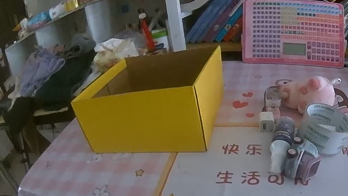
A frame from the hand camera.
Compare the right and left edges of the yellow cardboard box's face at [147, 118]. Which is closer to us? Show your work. Normal (right, down, forward): (-0.29, 0.47, -0.83)
Result: right
